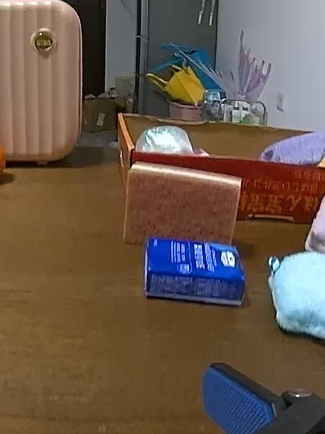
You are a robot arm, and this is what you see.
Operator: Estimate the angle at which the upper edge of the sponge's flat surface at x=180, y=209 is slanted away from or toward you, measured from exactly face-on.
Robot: 17° toward
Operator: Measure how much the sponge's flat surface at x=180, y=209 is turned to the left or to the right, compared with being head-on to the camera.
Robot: 10° left
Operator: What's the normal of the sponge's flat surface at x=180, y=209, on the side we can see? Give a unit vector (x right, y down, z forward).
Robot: [-0.20, 0.30, -0.93]
